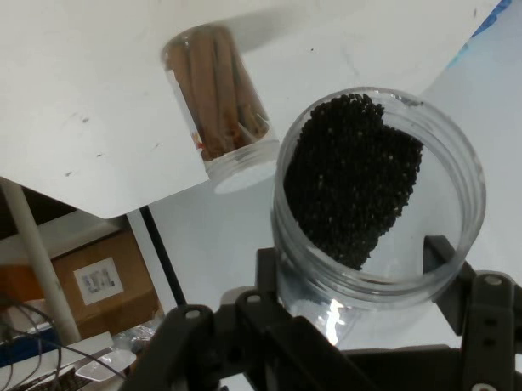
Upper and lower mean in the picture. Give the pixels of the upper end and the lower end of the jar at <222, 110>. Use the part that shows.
<190, 29> and <251, 185>
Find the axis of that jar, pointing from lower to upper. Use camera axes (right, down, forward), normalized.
x=-0.36, y=-0.91, z=0.19
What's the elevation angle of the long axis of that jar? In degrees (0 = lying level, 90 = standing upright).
88 degrees
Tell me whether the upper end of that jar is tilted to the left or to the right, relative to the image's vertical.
left
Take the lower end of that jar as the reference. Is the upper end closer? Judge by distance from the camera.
no
